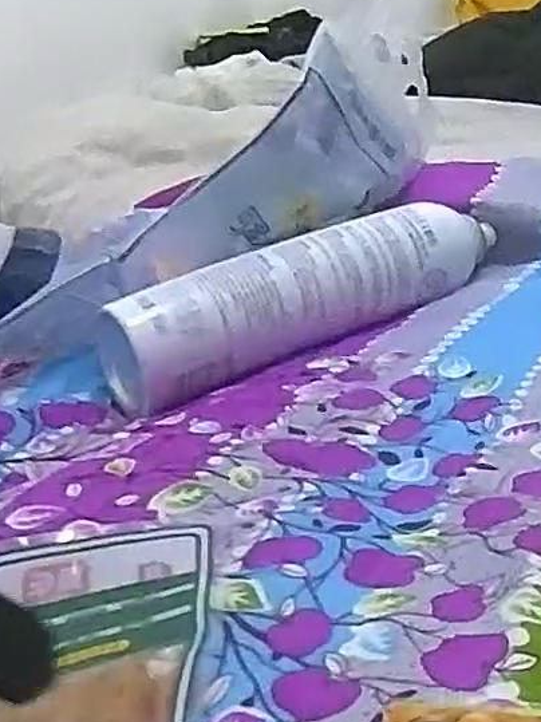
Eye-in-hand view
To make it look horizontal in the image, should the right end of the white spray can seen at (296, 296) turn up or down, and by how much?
Turn it 21 degrees down
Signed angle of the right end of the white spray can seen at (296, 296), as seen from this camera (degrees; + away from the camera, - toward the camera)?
31
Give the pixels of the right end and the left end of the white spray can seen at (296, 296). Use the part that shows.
(492, 229) and (107, 377)
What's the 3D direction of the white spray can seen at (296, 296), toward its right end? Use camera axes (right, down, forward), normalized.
(0.83, -0.34, 0.45)
